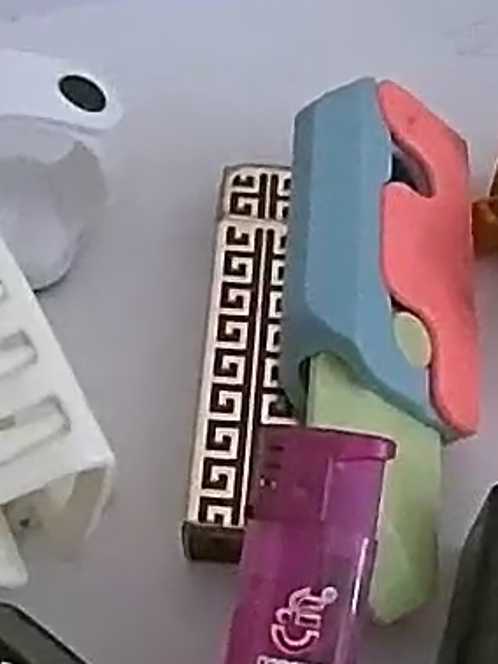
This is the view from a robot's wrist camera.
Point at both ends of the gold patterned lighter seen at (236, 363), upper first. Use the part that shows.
(262, 162) and (206, 563)
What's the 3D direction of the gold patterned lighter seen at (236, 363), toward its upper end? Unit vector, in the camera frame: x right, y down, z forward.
(0.12, -0.85, 0.51)
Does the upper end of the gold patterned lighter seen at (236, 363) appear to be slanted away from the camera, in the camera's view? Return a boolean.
True
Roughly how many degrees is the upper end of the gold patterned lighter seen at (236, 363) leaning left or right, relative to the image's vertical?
Right by 8°.
